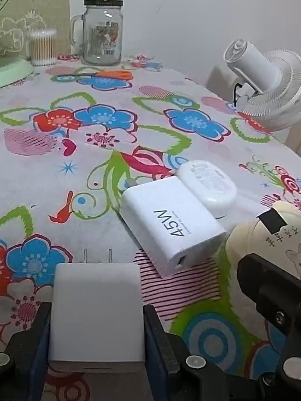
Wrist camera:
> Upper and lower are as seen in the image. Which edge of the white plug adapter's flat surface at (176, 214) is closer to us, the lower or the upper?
lower
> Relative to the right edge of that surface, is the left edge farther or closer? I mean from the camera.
closer
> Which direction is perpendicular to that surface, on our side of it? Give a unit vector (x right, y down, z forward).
(0.17, -0.71, -0.68)
